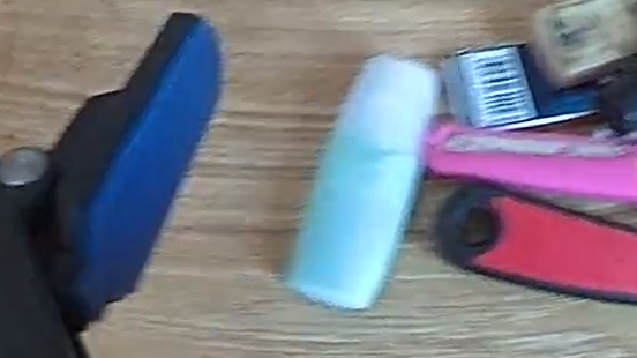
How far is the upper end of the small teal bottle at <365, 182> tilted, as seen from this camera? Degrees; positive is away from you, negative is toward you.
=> 20
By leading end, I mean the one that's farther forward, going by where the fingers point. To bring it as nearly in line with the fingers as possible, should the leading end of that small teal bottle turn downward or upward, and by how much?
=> turn it down by 25°
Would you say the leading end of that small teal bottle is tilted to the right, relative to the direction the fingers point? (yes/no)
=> yes
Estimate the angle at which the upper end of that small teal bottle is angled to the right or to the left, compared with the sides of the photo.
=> right by 17°
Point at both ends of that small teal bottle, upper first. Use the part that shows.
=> <403, 58> and <326, 304>
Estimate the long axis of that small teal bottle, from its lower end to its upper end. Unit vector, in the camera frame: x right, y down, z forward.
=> (0.31, -0.89, 0.32)
